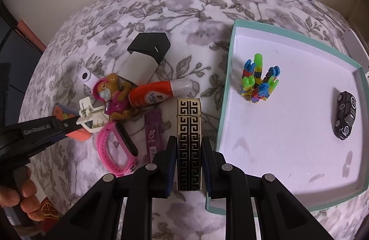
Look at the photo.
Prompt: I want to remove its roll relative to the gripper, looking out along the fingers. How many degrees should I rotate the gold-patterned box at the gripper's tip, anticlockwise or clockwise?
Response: Turn it clockwise by 1°

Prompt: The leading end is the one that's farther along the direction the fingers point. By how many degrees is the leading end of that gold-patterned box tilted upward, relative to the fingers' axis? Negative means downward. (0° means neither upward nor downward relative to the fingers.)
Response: 61

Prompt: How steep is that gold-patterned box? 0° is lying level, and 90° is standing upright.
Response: 5°

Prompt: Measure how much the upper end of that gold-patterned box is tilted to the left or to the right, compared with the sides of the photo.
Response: To the left by 1°

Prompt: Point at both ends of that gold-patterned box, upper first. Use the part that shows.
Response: (188, 98) and (189, 190)

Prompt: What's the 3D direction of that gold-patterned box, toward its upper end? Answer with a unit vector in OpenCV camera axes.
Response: [-0.01, -0.99, 0.13]

